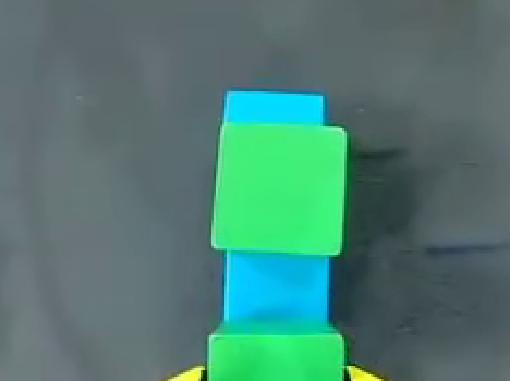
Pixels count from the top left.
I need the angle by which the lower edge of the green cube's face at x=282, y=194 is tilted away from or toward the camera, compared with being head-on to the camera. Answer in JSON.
{"direction": "toward", "degrees": 9}
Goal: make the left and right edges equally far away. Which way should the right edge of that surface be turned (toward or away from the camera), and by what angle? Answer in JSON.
{"turn": "away", "degrees": 1}
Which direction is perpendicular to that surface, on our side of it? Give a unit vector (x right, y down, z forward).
x=-0.07, y=-0.17, z=-0.98
